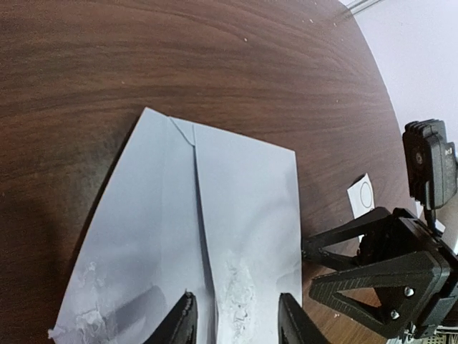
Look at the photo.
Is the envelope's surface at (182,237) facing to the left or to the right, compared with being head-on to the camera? right
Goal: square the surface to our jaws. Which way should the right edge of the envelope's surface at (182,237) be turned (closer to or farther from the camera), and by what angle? turn it 37 degrees closer to the camera
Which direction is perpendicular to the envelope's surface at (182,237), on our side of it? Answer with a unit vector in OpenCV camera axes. [0.57, -0.23, -0.79]
